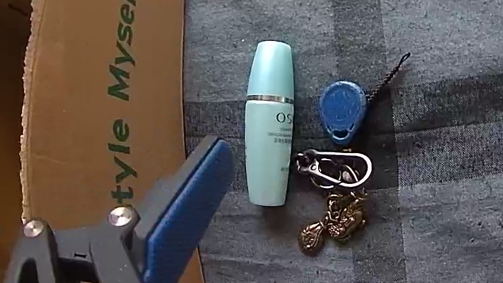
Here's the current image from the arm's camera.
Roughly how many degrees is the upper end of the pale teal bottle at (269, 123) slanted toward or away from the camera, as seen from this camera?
Away from the camera by 4 deg.
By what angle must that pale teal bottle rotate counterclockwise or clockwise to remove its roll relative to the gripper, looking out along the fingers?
0 deg.
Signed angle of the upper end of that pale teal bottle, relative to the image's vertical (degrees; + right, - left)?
3
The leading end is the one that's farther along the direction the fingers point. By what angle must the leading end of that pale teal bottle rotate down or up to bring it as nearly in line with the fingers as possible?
Turn it down by 56 deg.
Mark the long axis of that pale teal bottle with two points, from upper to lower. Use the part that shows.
(275, 41) and (266, 206)
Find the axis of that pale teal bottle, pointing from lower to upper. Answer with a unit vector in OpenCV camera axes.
(0.07, -1.00, 0.02)
